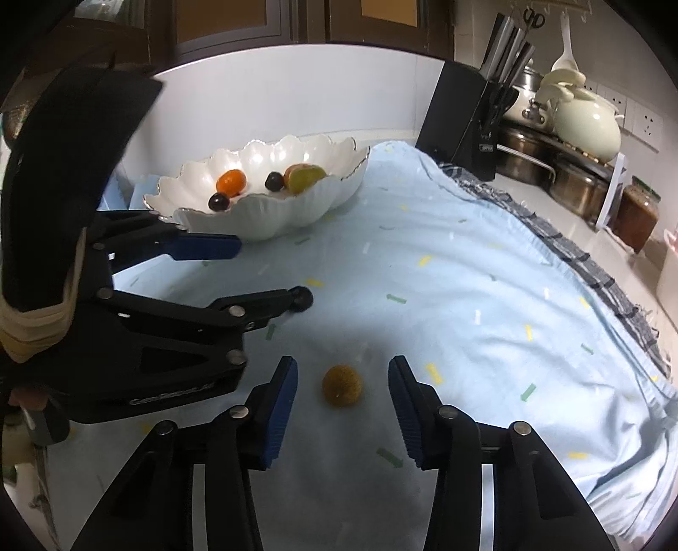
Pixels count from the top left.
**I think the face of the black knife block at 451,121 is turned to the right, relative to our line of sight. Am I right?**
No

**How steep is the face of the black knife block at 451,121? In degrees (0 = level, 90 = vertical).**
88 degrees

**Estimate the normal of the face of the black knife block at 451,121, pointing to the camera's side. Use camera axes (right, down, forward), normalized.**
(-0.91, 0.32, -0.27)

